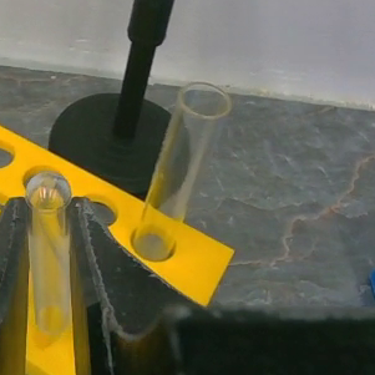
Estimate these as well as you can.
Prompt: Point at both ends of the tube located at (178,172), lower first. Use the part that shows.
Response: (145,258) and (211,85)

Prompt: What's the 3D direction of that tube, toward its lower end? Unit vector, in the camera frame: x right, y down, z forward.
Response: x=-0.25, y=0.60, z=0.76

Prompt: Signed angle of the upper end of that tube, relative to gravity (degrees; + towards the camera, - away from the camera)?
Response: 3

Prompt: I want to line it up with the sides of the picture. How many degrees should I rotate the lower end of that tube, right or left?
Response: Turn it right by 21°

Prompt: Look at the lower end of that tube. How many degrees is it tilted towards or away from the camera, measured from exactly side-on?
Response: Away by 50°

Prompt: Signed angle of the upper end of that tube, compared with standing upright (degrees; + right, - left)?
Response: 0

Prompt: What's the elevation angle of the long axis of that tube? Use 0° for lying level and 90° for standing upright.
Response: 87°

